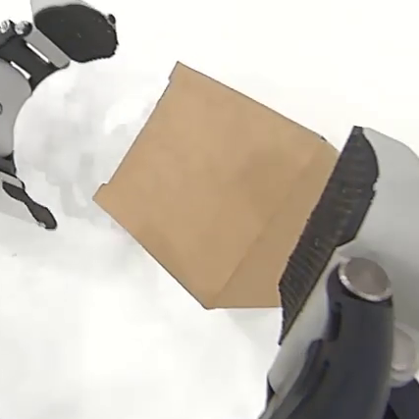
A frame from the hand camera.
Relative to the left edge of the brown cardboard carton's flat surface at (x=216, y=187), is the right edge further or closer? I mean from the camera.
closer
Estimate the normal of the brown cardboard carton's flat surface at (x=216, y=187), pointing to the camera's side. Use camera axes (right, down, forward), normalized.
x=-0.47, y=-0.13, z=-0.87
